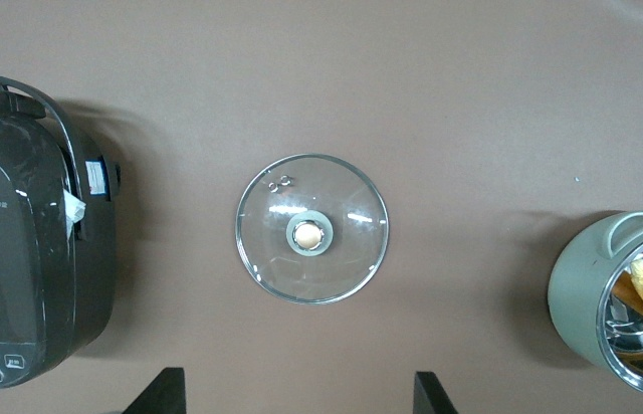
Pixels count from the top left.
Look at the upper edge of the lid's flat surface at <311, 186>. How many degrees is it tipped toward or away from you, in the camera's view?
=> 0°
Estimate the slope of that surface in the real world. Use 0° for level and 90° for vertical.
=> 0°
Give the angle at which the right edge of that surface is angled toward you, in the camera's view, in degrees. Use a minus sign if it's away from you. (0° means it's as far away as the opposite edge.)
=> 3
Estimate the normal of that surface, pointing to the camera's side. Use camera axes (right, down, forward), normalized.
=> (-0.03, 0.06, -1.00)
